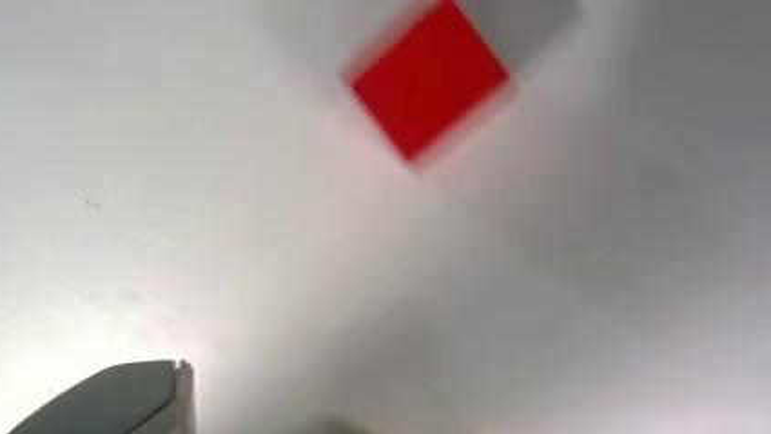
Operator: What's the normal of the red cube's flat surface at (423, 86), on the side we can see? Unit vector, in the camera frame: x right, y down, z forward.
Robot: x=-0.01, y=-0.02, z=-1.00
